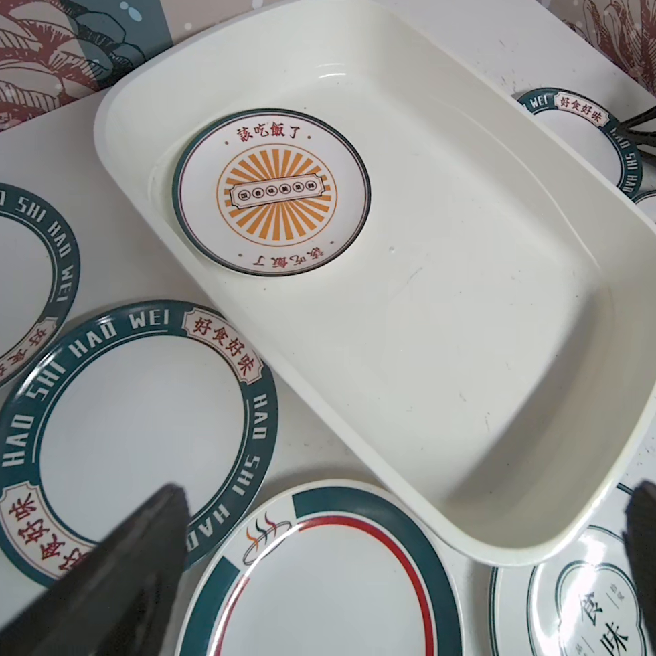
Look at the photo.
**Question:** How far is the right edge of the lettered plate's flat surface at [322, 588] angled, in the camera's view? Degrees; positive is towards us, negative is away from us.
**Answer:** -4

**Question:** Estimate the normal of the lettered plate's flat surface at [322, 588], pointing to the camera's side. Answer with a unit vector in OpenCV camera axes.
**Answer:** (0.06, -0.32, -0.95)

